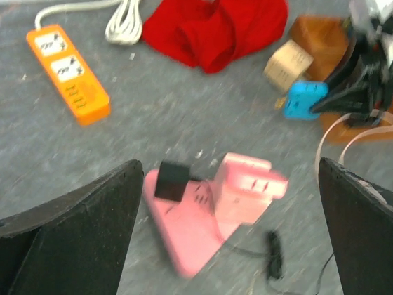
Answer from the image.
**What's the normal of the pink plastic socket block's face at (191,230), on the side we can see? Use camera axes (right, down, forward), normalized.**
(0.15, -0.55, -0.82)

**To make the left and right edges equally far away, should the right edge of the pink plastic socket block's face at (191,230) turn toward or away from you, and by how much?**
turn it 8 degrees toward me

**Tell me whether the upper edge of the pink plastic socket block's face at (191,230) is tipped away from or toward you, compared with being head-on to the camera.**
away from me

